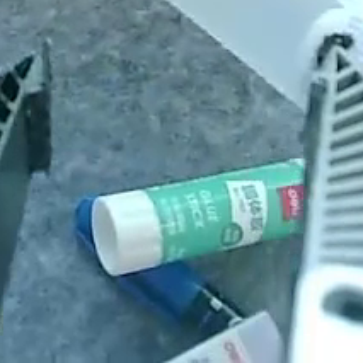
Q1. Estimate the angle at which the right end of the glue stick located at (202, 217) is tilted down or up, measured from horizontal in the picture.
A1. up by 12 deg

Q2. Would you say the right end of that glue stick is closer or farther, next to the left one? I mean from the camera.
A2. farther

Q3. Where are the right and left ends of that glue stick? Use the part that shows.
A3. (312, 194) and (94, 239)

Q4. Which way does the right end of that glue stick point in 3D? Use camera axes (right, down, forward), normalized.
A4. (0.90, -0.18, 0.40)

